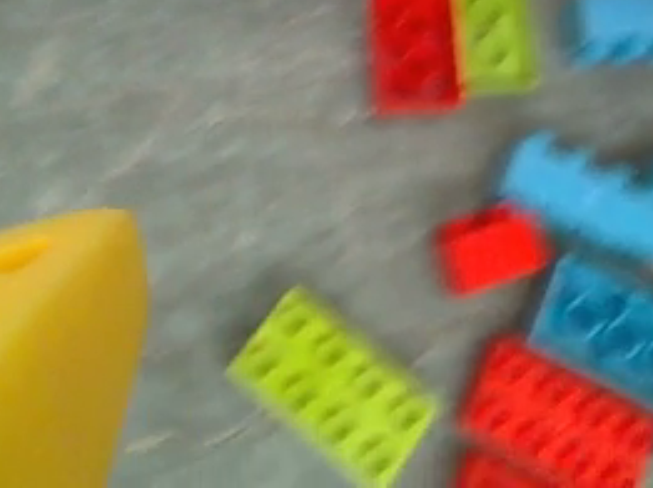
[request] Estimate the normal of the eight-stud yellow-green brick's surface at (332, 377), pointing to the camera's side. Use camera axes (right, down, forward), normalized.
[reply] [0.09, -0.04, -1.00]
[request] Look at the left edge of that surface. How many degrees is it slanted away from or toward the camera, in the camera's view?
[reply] Toward by 6 degrees.
